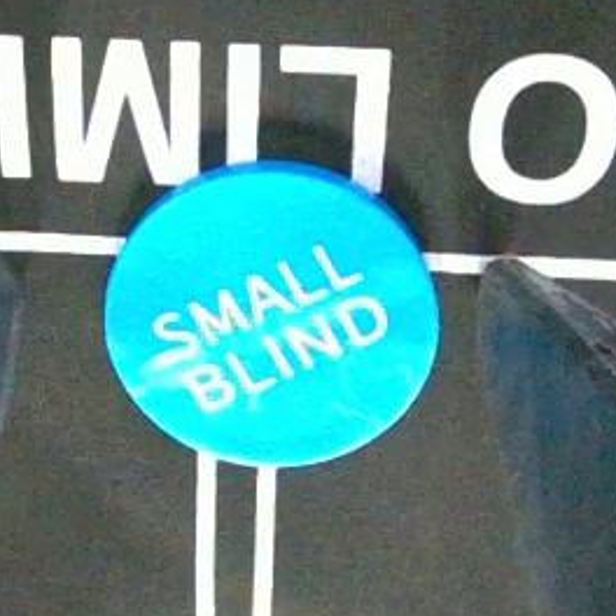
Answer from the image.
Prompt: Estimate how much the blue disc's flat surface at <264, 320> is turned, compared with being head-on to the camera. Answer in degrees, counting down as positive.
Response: 28

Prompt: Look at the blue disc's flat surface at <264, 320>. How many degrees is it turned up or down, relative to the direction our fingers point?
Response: 32 degrees up

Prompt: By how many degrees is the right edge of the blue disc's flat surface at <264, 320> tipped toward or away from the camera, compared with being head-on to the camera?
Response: 2 degrees toward the camera

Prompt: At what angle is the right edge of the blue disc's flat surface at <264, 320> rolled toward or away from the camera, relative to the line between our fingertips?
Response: 3 degrees toward the camera

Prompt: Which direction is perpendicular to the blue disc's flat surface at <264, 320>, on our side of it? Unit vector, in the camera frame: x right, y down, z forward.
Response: x=0.00, y=0.46, z=-0.89

